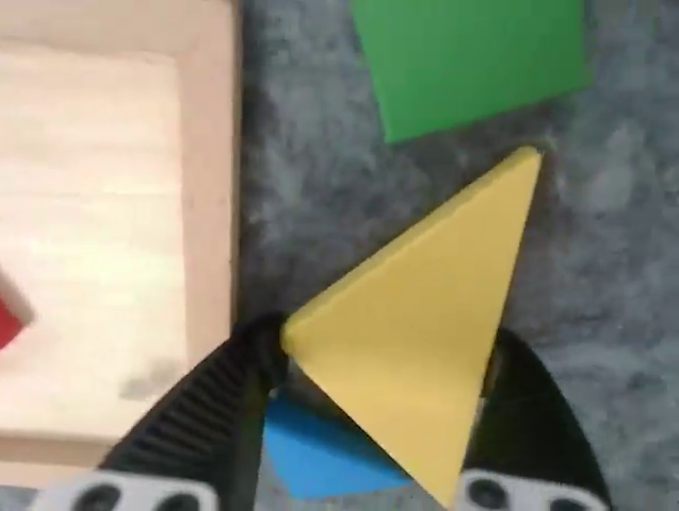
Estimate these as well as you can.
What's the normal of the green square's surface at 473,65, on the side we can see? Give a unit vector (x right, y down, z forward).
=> (0.00, 0.45, -0.89)
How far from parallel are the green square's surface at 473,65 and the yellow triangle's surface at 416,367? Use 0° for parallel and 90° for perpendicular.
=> 5 degrees
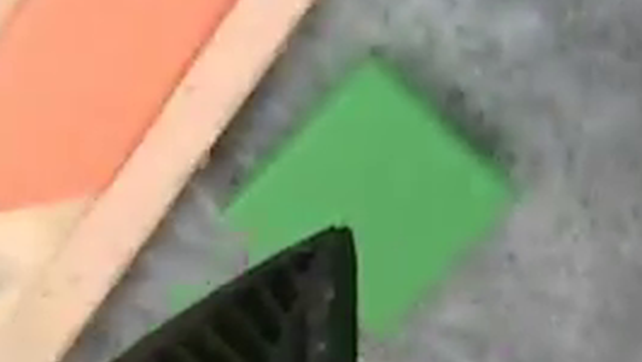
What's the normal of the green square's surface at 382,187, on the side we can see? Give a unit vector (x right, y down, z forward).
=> (0.02, 0.42, -0.91)
